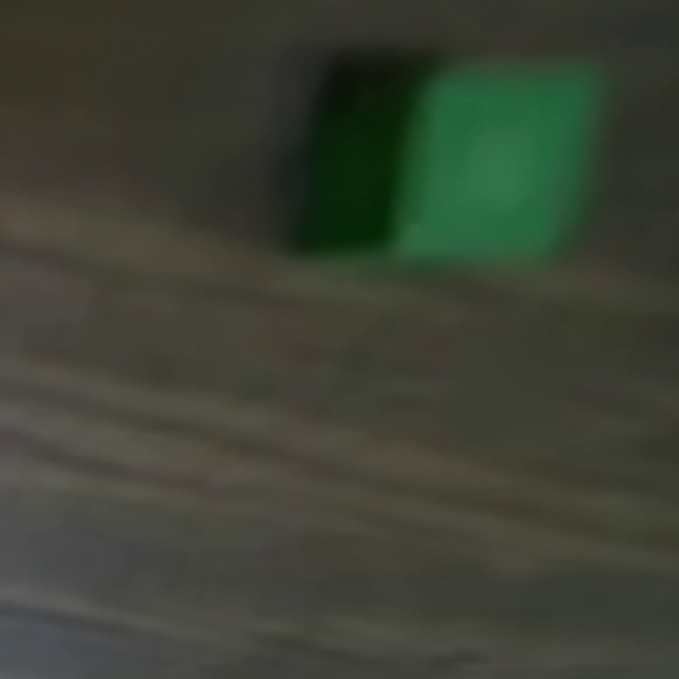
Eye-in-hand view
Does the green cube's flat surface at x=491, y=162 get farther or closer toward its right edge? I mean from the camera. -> Farther
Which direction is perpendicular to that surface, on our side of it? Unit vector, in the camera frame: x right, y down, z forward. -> x=0.60, y=0.01, z=-0.80
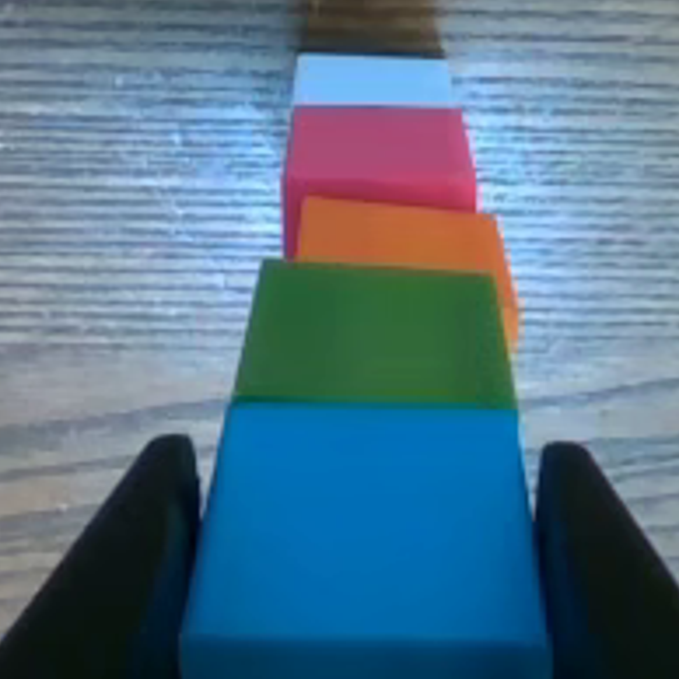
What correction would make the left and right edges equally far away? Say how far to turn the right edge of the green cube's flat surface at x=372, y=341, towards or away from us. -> 0°
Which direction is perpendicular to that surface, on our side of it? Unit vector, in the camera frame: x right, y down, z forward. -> x=-0.01, y=-0.80, z=-0.60
